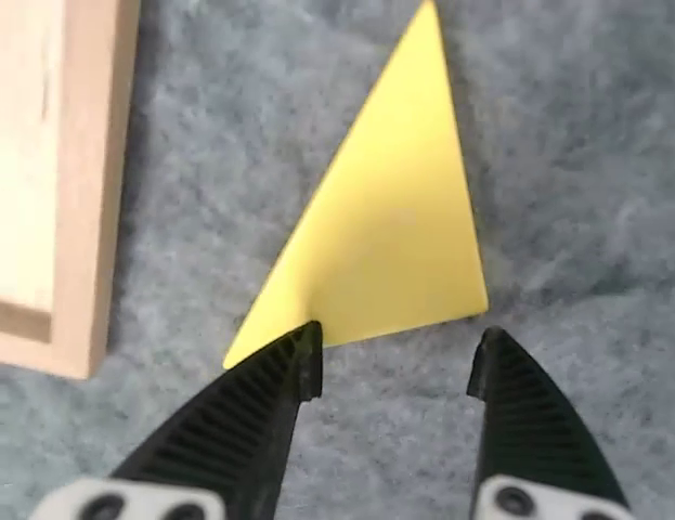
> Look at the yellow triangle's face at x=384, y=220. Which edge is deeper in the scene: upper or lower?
the lower edge
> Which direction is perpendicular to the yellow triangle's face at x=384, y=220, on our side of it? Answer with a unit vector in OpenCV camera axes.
[-0.14, 0.43, -0.89]
